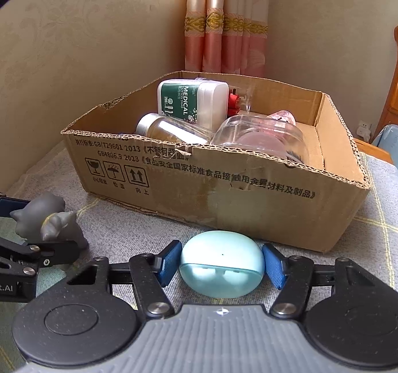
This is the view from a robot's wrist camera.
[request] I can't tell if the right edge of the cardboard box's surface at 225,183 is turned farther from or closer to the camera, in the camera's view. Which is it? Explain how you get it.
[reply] Normal (right, down, forward): x=-0.34, y=0.63, z=-0.70
Result: Closer
